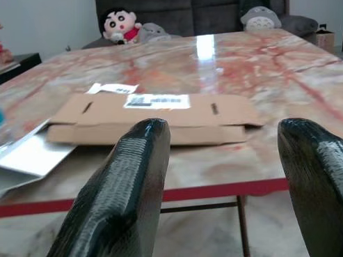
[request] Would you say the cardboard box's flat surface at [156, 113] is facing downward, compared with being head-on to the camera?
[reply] no
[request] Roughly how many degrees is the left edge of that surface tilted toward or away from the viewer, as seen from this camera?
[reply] 0 deg
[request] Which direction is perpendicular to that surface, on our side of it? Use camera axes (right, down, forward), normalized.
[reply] [0.02, -0.88, -0.47]
